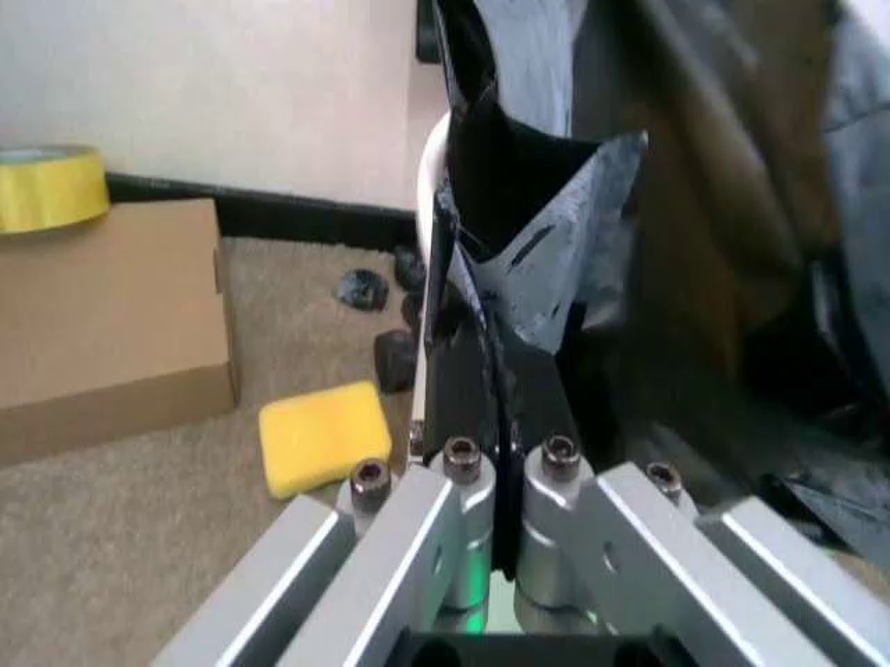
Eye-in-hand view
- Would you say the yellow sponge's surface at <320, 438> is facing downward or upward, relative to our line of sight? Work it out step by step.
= Normal (right, down, forward): [0.23, -0.70, -0.68]
Result: Upward
